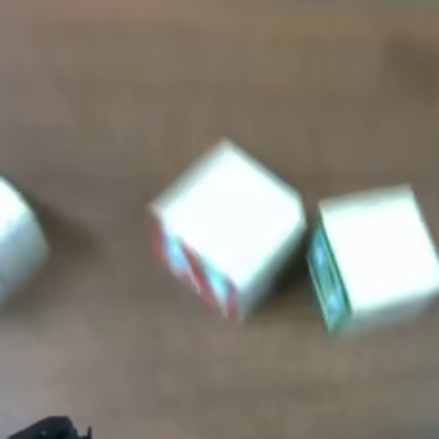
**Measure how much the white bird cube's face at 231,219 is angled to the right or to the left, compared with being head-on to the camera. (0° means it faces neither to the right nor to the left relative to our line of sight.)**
Right by 5°

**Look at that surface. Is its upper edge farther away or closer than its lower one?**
Farther away

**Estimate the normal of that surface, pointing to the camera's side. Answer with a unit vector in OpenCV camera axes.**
[0.06, -0.41, -0.91]

